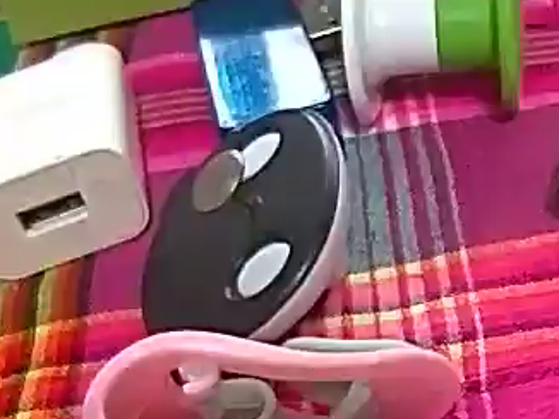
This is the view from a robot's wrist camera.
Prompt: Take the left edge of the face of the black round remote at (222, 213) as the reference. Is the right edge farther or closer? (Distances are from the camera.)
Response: Closer.

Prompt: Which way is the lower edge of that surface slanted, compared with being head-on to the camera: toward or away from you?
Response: Toward.

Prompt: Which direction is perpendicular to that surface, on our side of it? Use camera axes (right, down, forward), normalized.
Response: x=-0.61, y=-0.56, z=-0.55

